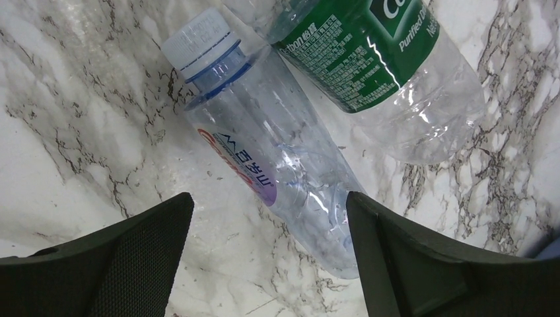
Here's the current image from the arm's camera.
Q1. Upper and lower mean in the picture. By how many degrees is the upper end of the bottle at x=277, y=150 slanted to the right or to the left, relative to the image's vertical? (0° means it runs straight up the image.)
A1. 35 degrees to the left

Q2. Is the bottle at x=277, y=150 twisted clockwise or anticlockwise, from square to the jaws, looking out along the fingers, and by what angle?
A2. 33 degrees anticlockwise

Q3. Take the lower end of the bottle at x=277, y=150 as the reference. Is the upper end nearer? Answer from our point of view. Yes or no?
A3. yes

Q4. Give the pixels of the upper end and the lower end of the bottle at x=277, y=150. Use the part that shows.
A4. x=188, y=22 and x=362, y=273

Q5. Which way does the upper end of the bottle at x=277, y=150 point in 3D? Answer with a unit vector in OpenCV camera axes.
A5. x=-0.52, y=-0.75, z=-0.42

